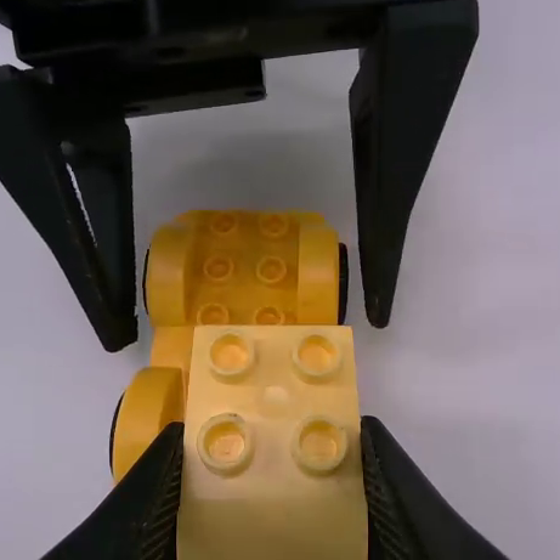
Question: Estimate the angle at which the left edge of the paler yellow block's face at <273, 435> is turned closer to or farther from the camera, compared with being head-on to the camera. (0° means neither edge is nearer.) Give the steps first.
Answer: Normal (right, down, forward): (0.01, -0.52, -0.86)
Result: 0°.

